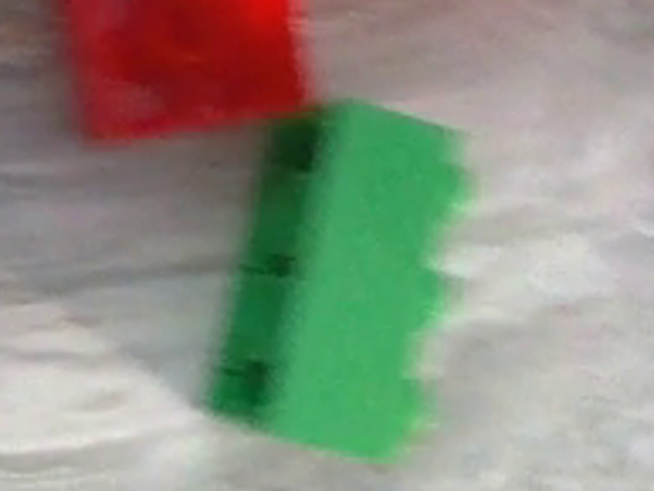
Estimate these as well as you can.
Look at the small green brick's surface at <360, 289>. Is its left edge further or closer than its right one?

closer

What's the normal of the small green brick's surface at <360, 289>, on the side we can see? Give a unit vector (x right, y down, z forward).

x=0.38, y=-0.01, z=-0.93

